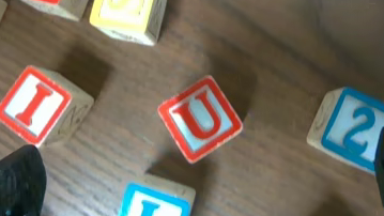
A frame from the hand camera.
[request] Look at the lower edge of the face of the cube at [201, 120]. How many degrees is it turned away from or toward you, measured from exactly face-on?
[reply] 1° toward
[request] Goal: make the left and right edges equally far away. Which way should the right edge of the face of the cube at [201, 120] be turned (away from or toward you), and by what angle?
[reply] turn it 3° away from me
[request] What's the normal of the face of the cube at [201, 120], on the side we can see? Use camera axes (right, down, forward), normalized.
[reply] x=-0.08, y=-0.05, z=-1.00
